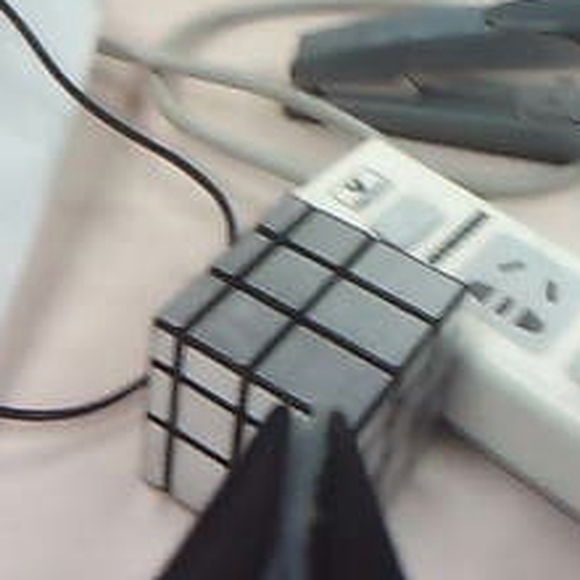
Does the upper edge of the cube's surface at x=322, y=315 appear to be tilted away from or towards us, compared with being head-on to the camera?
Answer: Away
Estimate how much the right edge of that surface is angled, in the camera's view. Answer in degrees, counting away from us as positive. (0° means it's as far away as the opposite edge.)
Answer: 7
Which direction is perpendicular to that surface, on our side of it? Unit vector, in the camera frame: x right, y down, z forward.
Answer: x=0.08, y=-0.70, z=-0.71
